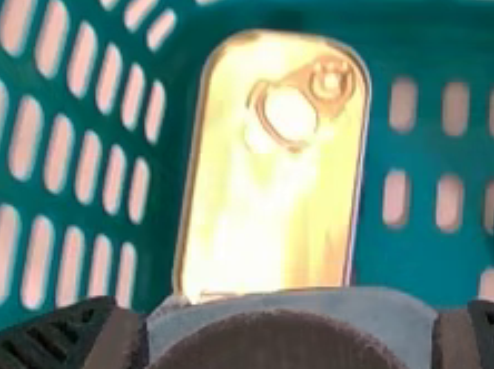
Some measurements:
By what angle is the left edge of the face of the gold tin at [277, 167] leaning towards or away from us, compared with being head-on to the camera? away from us by 6 deg
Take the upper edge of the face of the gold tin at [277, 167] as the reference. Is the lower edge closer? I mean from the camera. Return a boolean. true
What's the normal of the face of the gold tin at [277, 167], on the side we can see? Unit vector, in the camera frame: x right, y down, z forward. x=-0.14, y=-0.23, z=-0.96
